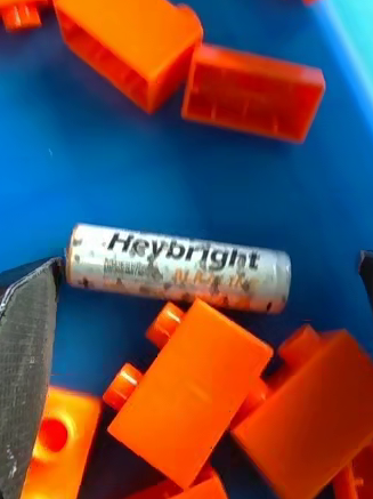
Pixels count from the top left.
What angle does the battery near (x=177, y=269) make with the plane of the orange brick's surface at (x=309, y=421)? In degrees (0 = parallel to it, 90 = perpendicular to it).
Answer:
3°
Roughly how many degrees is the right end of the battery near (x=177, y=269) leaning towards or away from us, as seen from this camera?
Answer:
2° away
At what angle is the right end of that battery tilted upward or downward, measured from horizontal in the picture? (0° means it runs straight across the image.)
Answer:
8° down
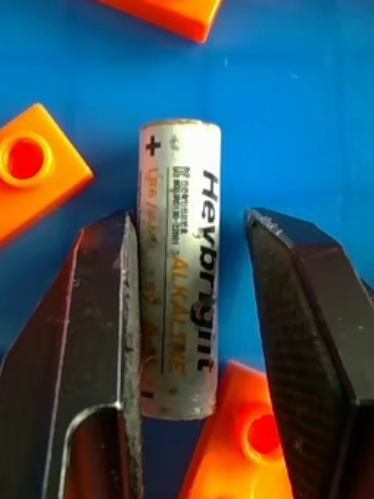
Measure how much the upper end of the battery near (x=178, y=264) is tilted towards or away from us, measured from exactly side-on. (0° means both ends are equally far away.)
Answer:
7° away
